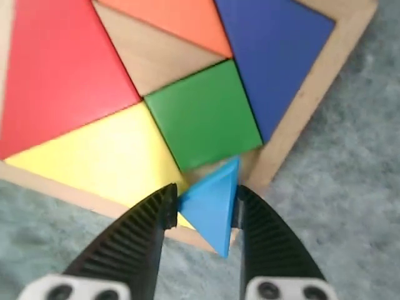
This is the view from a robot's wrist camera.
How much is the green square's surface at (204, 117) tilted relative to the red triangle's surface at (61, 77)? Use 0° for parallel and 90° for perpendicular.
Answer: 1°
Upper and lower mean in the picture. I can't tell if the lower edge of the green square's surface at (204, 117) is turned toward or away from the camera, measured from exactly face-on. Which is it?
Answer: away from the camera
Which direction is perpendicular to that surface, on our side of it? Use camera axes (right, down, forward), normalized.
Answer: [-0.08, 0.43, -0.90]
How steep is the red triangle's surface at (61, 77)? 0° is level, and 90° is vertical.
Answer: 3°
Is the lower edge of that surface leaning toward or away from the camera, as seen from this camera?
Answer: away from the camera
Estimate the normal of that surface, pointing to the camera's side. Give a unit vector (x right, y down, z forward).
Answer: [-0.07, 0.44, -0.90]
